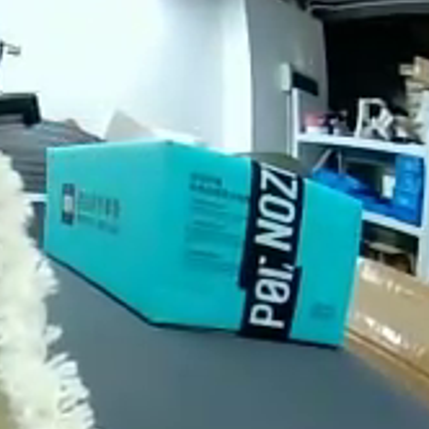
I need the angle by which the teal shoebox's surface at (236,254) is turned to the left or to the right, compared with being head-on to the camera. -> right by 33°
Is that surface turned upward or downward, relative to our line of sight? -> down
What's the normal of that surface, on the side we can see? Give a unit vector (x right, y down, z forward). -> [0.51, 0.13, -0.85]
